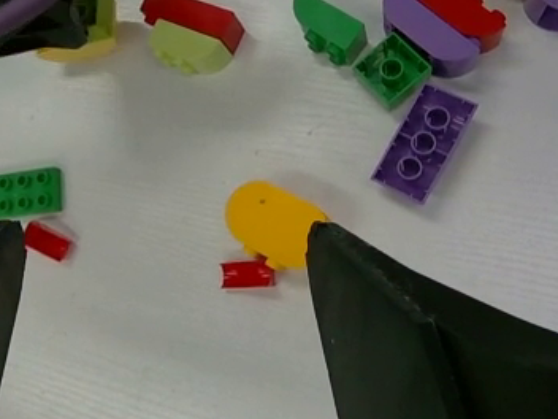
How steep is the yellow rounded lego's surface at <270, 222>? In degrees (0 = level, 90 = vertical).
1°

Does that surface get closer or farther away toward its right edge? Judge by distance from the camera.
Closer

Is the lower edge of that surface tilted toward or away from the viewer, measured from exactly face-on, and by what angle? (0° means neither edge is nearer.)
5° toward

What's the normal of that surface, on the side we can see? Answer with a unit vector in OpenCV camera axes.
[-0.20, -0.10, -0.98]

